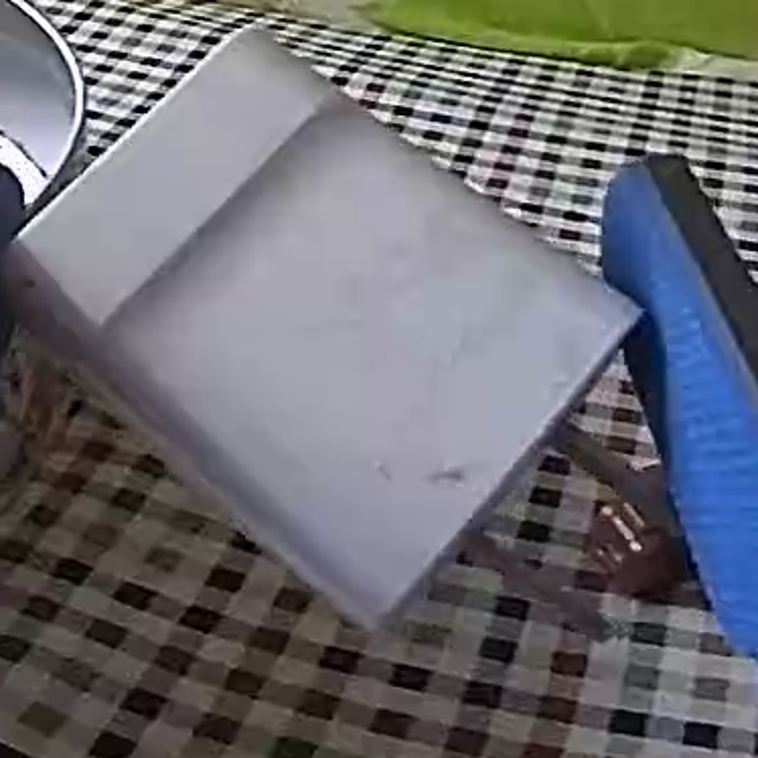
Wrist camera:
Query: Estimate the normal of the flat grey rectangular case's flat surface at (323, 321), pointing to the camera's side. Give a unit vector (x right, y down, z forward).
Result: x=-0.01, y=-0.21, z=-0.98
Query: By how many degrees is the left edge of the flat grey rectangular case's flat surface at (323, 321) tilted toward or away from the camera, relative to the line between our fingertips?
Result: 4° away
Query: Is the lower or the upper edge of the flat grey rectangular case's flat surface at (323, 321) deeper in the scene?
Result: upper
